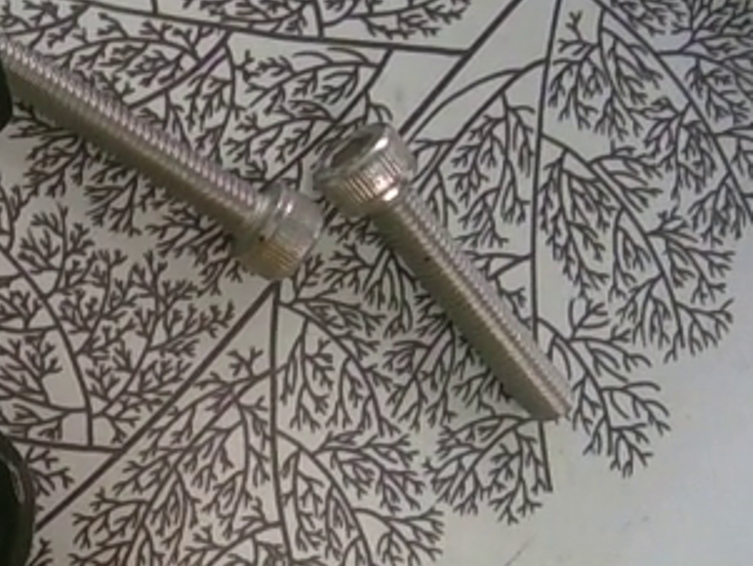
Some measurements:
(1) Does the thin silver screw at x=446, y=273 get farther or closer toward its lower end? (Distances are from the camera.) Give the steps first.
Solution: Ends: lower x=561, y=416; upper x=340, y=141
Axis, upper to lower (right, down, forward): (0.53, 0.69, 0.49)
Result: Farther.
